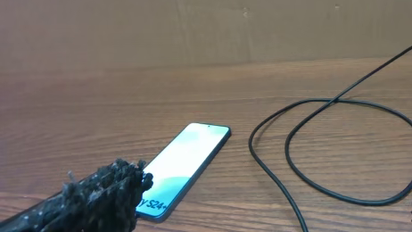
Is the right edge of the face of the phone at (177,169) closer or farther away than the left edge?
closer
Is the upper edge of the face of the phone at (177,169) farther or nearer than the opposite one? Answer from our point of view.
farther
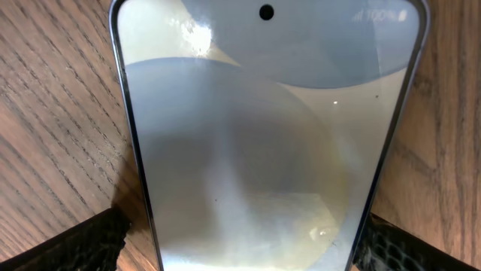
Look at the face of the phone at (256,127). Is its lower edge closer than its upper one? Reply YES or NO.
NO
